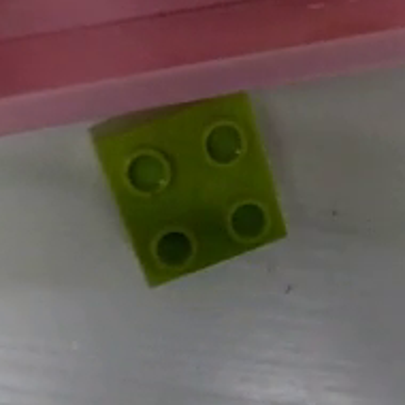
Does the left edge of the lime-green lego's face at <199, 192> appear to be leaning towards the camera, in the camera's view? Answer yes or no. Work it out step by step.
Normal (right, down, forward): (0.15, 0.19, -0.97)
Result: yes
